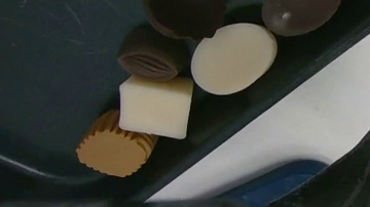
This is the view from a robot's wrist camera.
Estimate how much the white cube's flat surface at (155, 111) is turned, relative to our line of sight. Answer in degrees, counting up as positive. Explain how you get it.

Normal (right, down, forward): (-0.23, 0.60, -0.77)
Result: -39

